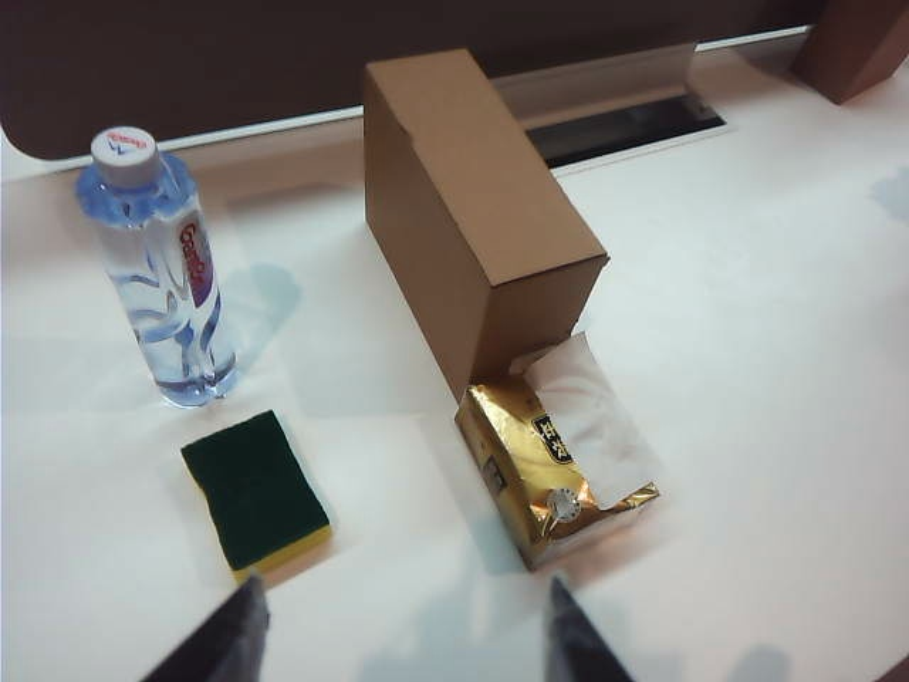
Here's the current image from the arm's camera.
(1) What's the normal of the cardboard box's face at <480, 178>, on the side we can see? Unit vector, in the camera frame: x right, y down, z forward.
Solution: [0.11, -0.54, -0.83]
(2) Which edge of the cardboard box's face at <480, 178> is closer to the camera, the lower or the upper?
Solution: lower
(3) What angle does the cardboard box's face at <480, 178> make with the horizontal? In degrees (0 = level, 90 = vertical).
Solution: 2°
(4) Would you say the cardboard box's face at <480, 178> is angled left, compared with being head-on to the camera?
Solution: no
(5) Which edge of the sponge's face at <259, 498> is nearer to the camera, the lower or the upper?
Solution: lower
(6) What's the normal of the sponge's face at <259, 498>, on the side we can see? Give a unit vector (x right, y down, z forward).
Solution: [0.14, -0.56, -0.82]
